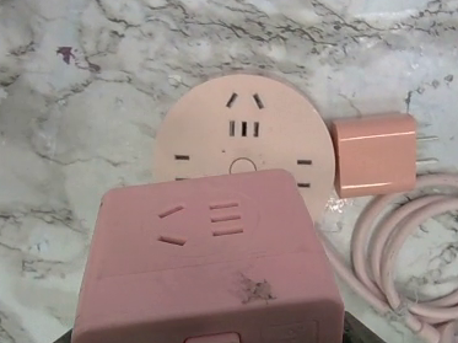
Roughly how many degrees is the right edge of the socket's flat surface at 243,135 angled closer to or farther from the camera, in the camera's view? closer to the camera by 2°
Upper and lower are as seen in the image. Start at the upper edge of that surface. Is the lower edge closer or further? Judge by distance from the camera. further
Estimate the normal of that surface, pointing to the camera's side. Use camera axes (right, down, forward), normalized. [-0.06, 0.25, -0.97]
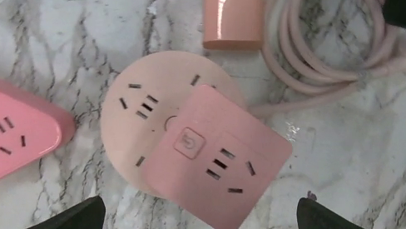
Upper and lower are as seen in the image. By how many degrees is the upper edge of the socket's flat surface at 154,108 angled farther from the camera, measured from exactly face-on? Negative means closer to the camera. 2
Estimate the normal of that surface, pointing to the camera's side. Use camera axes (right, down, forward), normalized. [0.00, -0.02, -1.00]
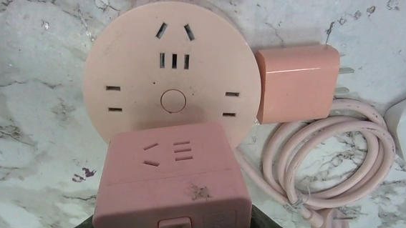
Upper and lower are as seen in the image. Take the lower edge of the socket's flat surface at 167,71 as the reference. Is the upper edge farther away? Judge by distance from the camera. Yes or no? no
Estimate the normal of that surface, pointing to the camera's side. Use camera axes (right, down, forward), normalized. [0.07, 0.44, -0.89]
